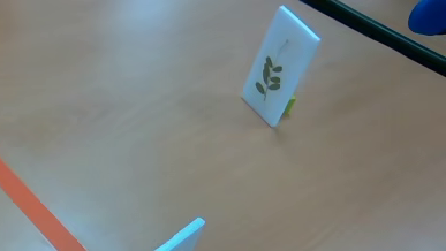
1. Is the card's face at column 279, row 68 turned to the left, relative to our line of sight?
yes
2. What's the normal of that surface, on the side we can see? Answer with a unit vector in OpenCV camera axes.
(-0.83, -0.03, -0.56)
